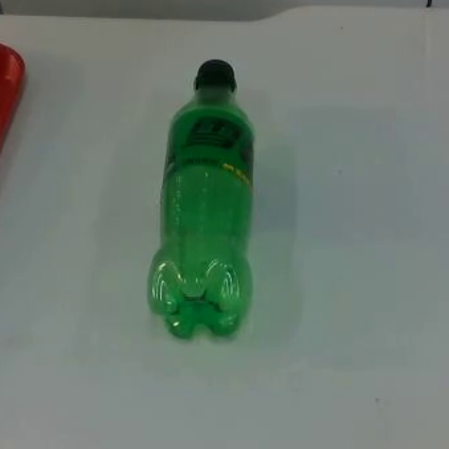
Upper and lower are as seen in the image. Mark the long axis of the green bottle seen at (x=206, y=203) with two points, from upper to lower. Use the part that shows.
(x=220, y=60) and (x=192, y=338)
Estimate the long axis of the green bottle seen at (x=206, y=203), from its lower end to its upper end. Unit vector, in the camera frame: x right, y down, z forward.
x=0.06, y=-0.76, z=0.65
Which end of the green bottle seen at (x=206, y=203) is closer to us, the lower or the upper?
lower
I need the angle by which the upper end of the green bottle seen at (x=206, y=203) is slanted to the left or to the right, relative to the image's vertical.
6 degrees right
